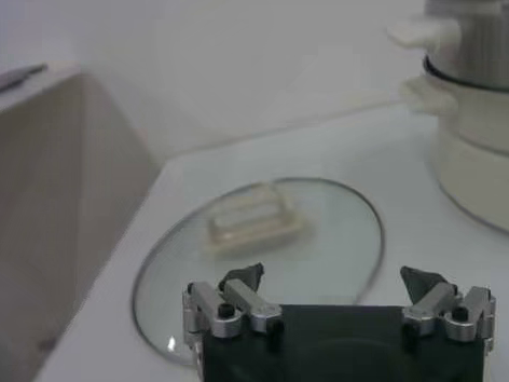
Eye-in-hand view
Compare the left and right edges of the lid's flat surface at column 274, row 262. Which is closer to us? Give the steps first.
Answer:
Normal (right, down, forward): x=-0.29, y=-0.81, z=-0.50
Result: right
